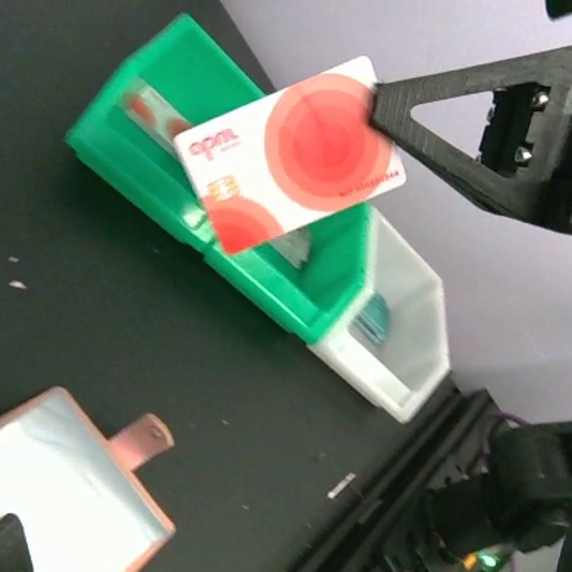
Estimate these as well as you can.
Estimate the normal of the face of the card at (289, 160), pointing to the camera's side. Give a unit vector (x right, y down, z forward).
x=0.03, y=0.21, z=-0.98
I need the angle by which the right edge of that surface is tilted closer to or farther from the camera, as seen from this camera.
2° farther from the camera
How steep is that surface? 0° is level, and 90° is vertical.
66°
